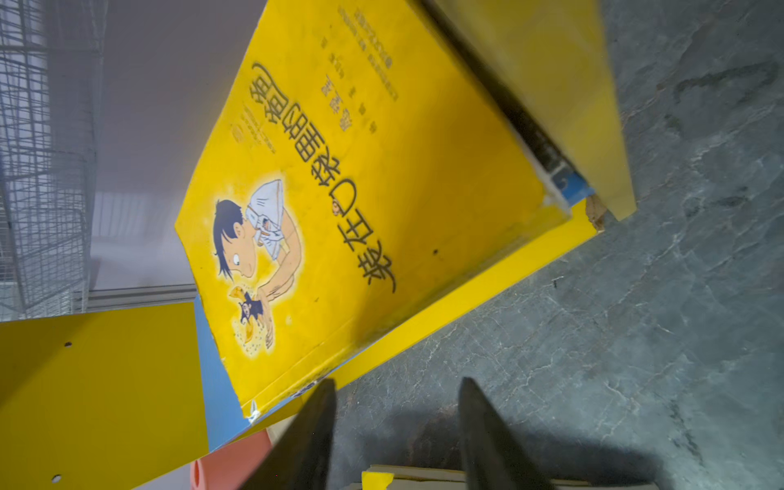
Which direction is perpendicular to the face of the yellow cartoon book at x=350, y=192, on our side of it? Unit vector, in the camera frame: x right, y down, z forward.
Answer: x=-0.63, y=0.09, z=-0.77
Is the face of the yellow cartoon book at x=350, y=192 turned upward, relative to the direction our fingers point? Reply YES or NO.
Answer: YES
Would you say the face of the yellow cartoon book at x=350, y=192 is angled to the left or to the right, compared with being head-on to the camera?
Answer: To the left.
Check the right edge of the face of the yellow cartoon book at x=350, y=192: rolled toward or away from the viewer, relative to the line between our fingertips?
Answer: Toward the viewer.
